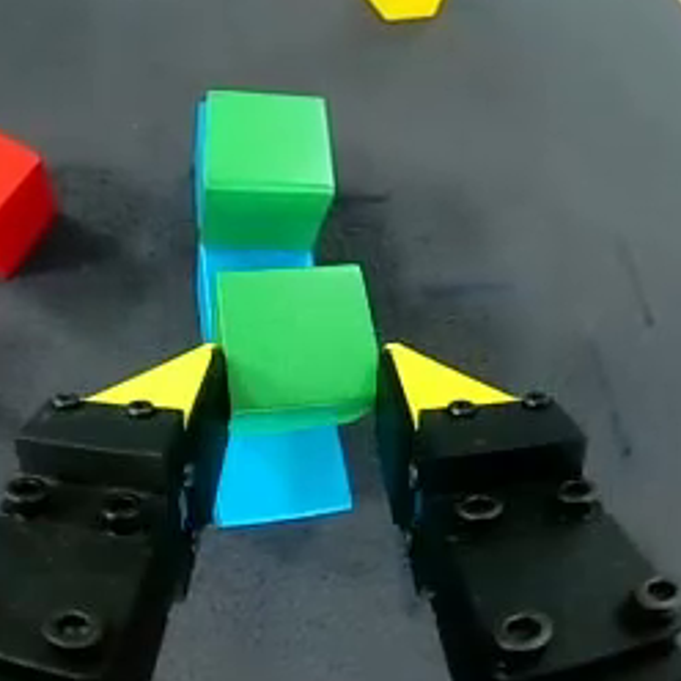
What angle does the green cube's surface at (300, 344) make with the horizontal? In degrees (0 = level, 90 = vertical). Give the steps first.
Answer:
Normal (right, down, forward): (0.21, -0.20, -0.96)
Up: (0.22, -0.34, -0.91)
Result: 9°
